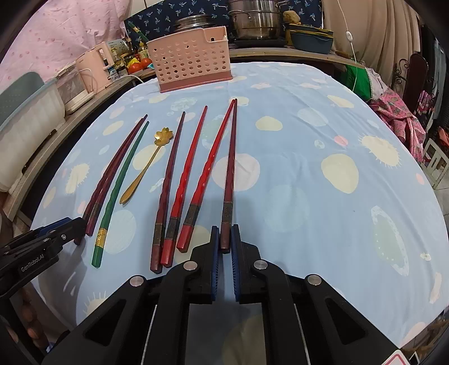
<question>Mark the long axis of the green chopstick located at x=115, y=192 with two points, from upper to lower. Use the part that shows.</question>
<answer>x=148, y=121 and x=95, y=267</answer>
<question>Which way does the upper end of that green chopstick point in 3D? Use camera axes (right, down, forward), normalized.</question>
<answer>(-0.06, -0.75, 0.66)</answer>
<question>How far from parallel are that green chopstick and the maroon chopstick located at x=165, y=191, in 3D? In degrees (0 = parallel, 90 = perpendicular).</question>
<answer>0°.</answer>
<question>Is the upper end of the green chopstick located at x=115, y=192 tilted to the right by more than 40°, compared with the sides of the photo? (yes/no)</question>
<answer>No.</answer>
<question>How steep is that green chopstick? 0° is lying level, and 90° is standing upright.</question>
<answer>1°.</answer>
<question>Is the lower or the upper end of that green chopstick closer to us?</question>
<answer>Lower.</answer>
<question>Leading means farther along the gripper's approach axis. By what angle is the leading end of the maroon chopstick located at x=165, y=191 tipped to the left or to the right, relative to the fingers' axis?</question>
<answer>Left by 5°.</answer>
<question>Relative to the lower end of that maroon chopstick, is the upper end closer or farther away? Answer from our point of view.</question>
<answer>Farther away.</answer>
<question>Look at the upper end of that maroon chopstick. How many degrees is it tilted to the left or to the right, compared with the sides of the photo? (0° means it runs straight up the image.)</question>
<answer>Right by 10°.</answer>
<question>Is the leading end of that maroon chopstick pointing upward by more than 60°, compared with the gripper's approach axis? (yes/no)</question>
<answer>No.</answer>
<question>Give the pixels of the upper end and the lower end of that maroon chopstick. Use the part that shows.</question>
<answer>x=184, y=111 and x=155, y=273</answer>
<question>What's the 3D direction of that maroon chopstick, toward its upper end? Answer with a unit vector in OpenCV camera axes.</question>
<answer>(-0.06, -0.75, 0.66)</answer>
